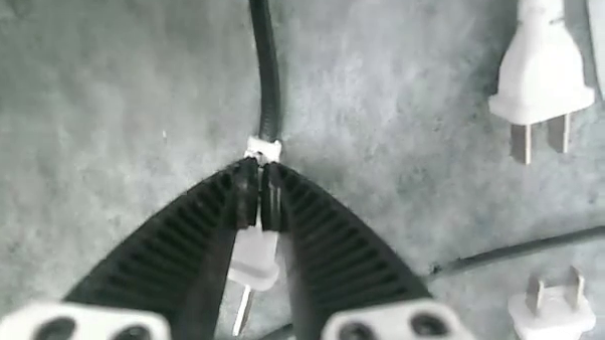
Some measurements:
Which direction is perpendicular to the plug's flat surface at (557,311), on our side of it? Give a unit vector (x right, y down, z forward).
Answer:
[-0.16, -0.78, -0.60]
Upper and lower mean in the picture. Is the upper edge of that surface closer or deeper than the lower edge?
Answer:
Deeper.
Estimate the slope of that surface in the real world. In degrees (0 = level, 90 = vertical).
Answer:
81°.
